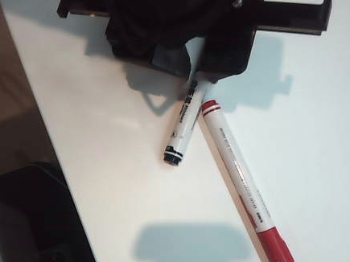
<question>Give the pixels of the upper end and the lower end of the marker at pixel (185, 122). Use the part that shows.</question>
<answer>(202, 79) and (170, 164)</answer>
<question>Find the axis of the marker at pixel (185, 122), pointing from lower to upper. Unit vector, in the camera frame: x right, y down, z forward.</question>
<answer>x=0.33, y=-0.88, z=0.34</answer>
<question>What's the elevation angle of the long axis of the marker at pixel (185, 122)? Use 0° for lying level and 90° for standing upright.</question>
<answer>4 degrees.</answer>
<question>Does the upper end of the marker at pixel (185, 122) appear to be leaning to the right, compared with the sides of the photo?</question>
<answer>Yes.</answer>
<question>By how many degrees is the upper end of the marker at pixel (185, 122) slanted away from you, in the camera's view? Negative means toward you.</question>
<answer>22</answer>
